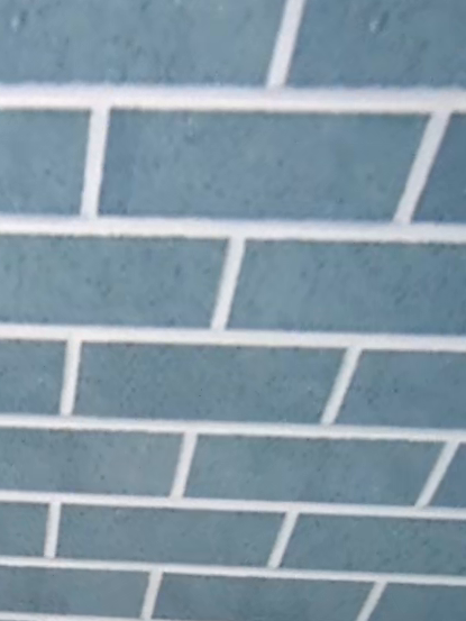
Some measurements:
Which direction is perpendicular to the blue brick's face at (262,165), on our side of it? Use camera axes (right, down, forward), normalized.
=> x=0.20, y=0.38, z=-0.90
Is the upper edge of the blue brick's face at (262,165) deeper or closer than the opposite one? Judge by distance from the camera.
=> Closer.
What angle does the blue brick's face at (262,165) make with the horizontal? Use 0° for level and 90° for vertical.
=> 90°.
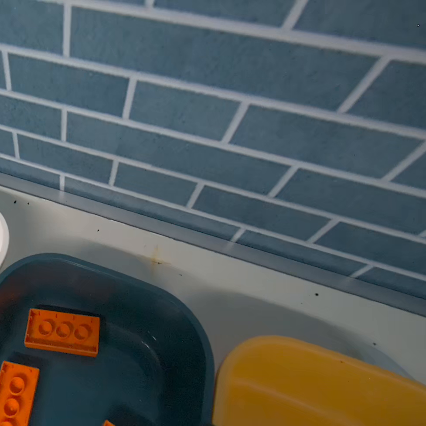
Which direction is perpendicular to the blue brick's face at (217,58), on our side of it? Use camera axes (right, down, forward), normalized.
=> x=-0.07, y=0.70, z=-0.71
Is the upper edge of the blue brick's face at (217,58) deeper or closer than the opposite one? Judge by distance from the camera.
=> Closer.
